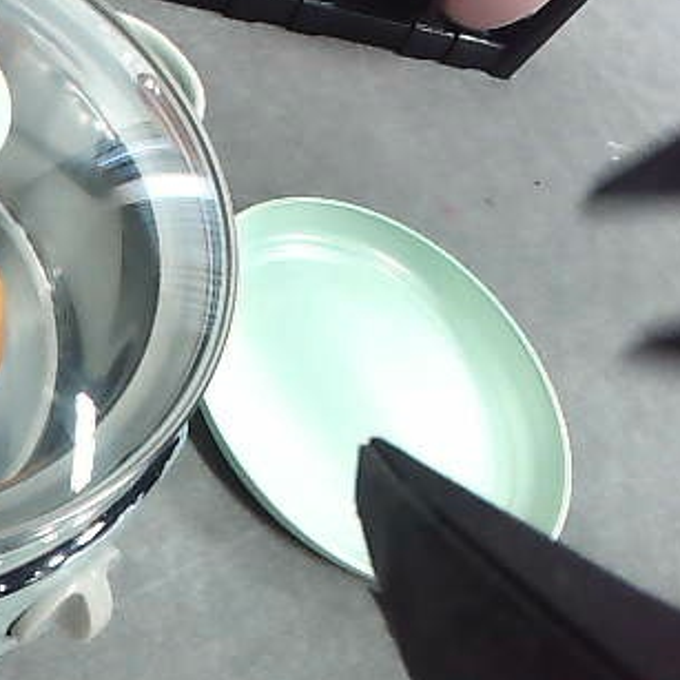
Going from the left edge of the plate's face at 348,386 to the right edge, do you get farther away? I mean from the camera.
yes
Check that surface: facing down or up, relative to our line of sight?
up
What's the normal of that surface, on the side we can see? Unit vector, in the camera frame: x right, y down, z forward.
x=0.54, y=-0.50, z=-0.67
